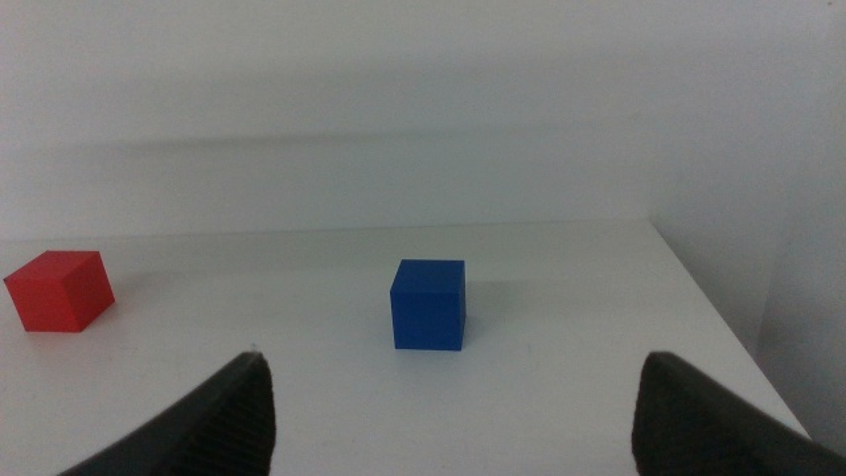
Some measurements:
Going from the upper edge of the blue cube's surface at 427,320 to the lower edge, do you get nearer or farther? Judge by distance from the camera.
Farther
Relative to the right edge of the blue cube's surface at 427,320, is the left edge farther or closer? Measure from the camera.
Farther
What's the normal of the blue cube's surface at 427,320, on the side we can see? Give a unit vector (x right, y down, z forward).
x=-0.12, y=0.50, z=-0.86
